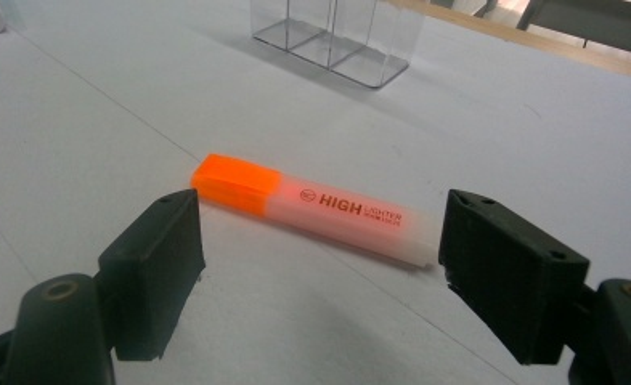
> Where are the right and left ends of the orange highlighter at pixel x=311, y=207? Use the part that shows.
x=433, y=245 and x=193, y=171
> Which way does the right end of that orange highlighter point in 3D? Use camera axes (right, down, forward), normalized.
[0.95, 0.28, -0.13]
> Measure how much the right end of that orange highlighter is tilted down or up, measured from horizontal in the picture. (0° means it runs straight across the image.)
Down by 17 degrees
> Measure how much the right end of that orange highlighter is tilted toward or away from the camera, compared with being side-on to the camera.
Toward the camera by 8 degrees
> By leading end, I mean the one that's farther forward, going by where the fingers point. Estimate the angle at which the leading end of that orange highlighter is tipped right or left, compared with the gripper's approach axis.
Left by 74 degrees
